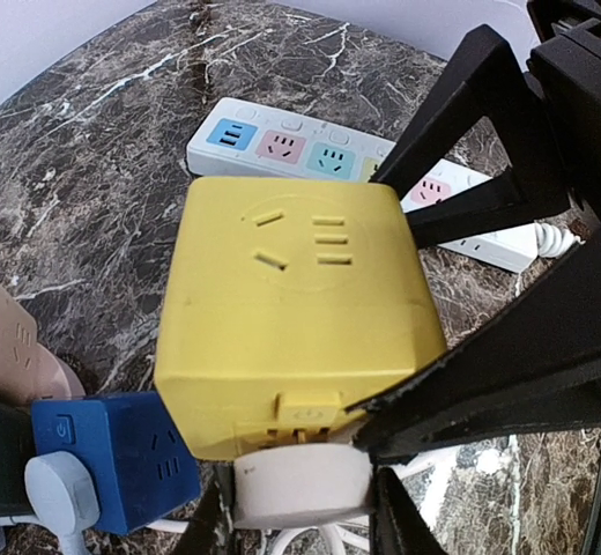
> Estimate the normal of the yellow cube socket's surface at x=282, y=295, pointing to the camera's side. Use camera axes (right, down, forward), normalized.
(0.10, -0.64, -0.76)
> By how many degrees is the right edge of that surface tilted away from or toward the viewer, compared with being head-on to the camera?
away by 5 deg
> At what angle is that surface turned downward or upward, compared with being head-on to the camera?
up by 37 deg
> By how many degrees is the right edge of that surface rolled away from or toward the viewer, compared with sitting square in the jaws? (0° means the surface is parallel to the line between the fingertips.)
away by 8 deg
